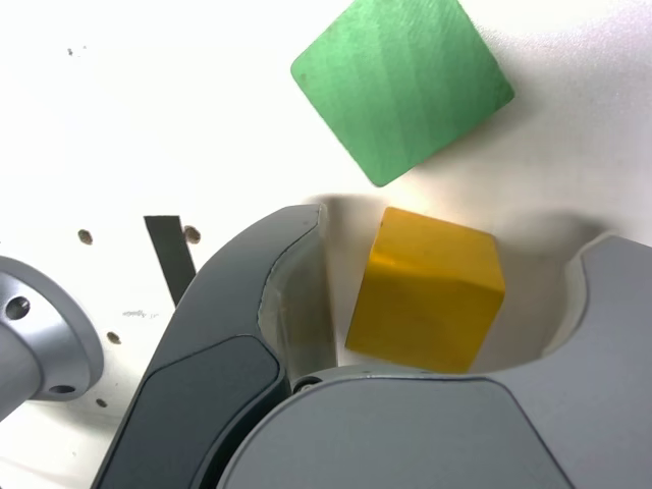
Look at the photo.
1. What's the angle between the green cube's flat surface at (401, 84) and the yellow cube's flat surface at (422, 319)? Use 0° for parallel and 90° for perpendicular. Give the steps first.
Normal (right, down, forward): x=-0.25, y=0.46, z=-0.85
Other normal: x=-0.25, y=0.37, z=-0.89
Result: 6 deg
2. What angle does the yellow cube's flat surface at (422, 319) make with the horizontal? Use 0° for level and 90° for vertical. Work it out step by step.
Normal (right, down, forward): x=-0.25, y=0.37, z=-0.89
Up: x=-0.26, y=0.44, z=-0.86
Result: 5 deg
